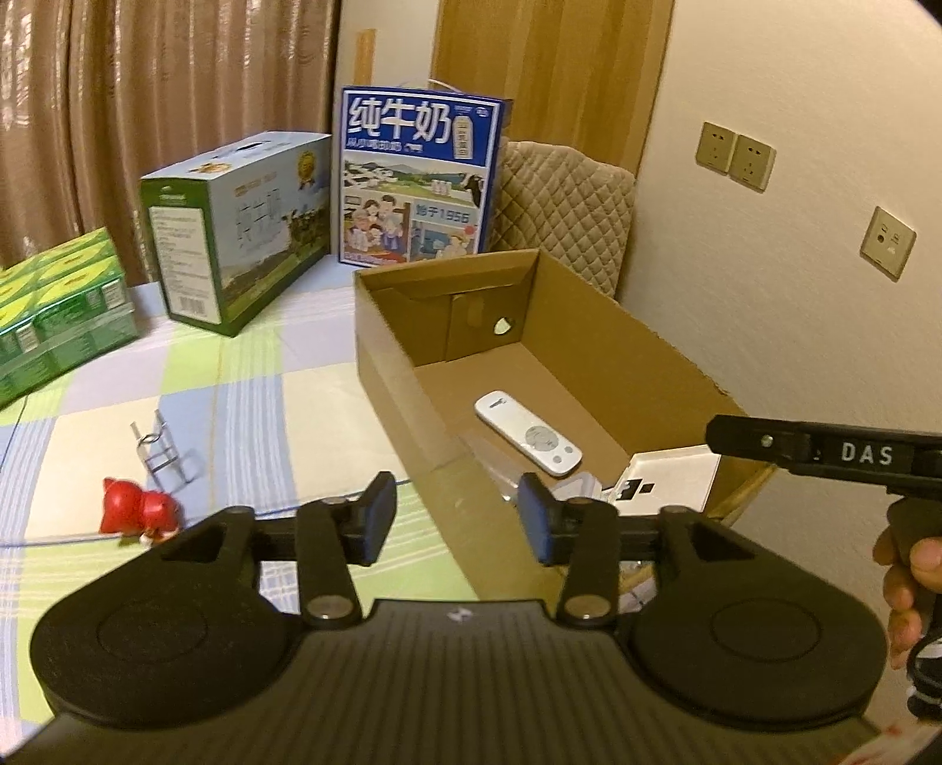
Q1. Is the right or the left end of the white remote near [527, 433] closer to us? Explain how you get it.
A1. Ends: right [573, 471]; left [481, 394]
Axis, left to right (right, down, forward): [0.65, 0.54, -0.53]
Result: right

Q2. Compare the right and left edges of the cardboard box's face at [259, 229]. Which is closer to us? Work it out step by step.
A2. Normal (right, down, forward): [0.97, 0.24, -0.09]
Result: left

